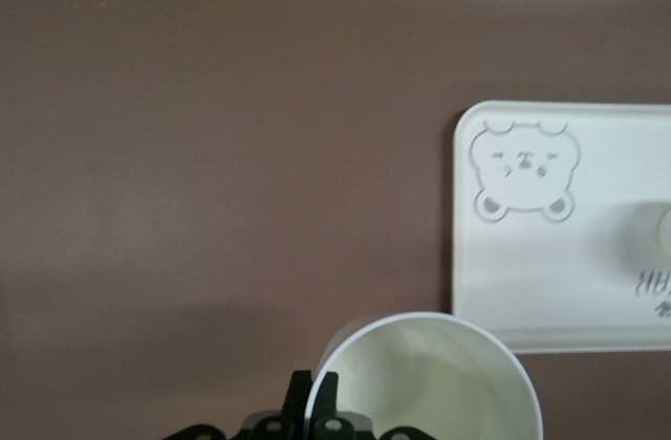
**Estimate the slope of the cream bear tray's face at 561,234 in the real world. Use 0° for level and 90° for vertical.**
1 degree

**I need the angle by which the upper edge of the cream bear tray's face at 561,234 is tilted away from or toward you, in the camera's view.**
1 degree away

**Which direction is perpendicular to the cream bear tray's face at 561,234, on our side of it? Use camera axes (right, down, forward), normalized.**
x=0.07, y=-0.05, z=-1.00

